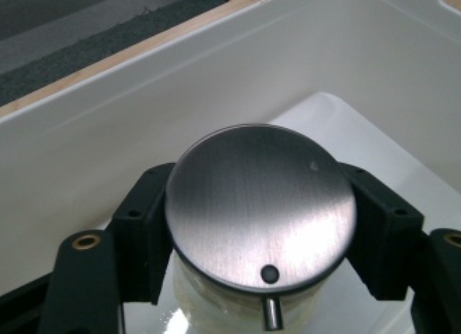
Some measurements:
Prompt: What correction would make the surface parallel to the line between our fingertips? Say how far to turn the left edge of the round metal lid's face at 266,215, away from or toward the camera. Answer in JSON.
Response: {"turn": "none", "degrees": 0}

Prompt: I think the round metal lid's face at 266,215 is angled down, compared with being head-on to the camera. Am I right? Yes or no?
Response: No.

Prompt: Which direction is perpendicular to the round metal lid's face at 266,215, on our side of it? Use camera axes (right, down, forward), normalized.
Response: [0.02, -0.59, -0.81]

